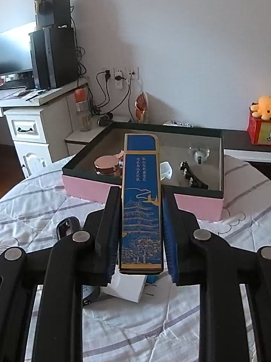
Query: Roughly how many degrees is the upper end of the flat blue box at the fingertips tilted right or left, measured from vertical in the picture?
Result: Left by 1 degree.
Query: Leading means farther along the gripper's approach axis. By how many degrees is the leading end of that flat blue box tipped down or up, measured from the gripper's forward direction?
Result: Up by 31 degrees.
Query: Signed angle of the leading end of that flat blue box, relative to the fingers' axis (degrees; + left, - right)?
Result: 1
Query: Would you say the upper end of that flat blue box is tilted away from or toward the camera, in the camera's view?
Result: Away from the camera.
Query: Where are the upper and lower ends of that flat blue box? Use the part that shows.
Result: (140,133) and (142,274)
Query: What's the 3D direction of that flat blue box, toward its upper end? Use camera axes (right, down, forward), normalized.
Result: [0.00, -0.83, 0.55]
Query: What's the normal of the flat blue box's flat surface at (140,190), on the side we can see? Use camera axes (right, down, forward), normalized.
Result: [-0.01, -0.56, -0.83]
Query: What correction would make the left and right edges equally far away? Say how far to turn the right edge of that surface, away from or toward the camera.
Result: 0 degrees.
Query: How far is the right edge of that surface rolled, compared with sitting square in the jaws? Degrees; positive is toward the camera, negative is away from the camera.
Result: 0
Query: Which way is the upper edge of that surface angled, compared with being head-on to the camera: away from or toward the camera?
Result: Away from the camera.
